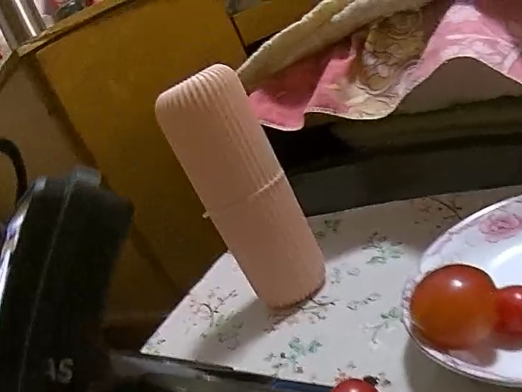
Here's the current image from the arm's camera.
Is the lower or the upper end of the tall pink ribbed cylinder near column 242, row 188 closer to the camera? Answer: Upper
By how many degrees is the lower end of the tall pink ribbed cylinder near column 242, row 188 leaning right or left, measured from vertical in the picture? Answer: 25 degrees right
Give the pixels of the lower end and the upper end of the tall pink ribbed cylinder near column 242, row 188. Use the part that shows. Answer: column 298, row 301 and column 191, row 76
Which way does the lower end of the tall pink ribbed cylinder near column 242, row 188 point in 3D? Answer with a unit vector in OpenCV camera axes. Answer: x=0.42, y=0.86, z=0.28
